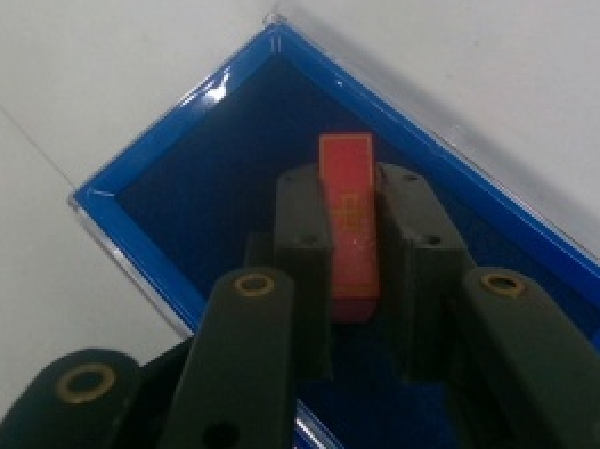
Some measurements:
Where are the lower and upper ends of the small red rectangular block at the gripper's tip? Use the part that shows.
<359, 322> and <345, 134>
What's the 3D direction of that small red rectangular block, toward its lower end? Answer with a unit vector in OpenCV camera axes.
[0.03, 0.94, -0.33]
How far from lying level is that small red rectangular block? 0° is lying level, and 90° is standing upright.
3 degrees.
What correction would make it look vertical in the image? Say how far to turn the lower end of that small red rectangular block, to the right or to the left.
Turn it left by 4 degrees.
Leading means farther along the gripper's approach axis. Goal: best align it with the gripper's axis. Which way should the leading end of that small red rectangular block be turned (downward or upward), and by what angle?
Turn it down by 47 degrees.
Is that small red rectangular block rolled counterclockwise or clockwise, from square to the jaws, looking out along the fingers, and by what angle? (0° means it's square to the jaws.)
CCW by 3 degrees.
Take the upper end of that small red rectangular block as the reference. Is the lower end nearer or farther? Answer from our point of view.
Nearer.
